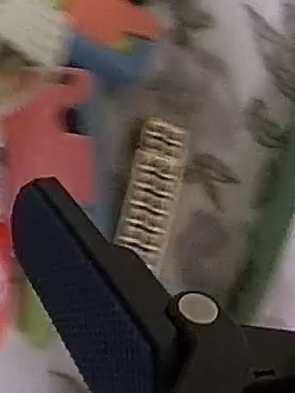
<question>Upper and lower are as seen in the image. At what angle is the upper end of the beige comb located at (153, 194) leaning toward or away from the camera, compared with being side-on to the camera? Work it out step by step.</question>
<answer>Ends: upper (165, 117); lower (137, 270)
Axis, lower to upper (right, down, forward): (0.15, -0.94, 0.29)
Result: Away from the camera by 17°.</answer>
